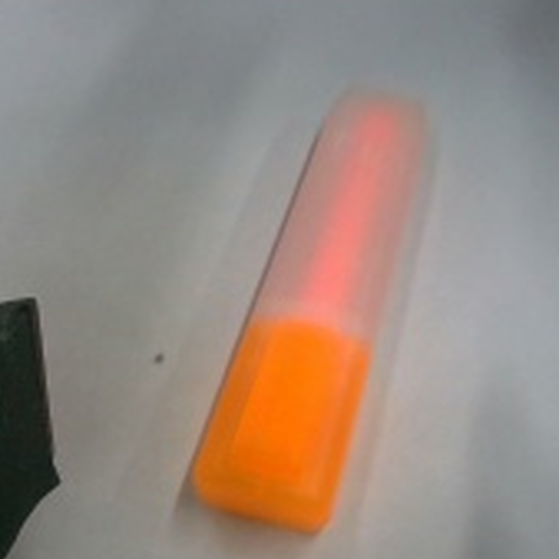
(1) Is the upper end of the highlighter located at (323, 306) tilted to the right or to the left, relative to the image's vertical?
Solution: To the right.
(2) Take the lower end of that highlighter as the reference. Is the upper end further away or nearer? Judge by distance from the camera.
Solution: Further away.
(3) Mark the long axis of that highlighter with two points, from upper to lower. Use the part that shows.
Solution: (390, 95) and (255, 519)
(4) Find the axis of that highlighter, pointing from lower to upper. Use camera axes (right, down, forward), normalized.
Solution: [0.28, -0.75, 0.61]
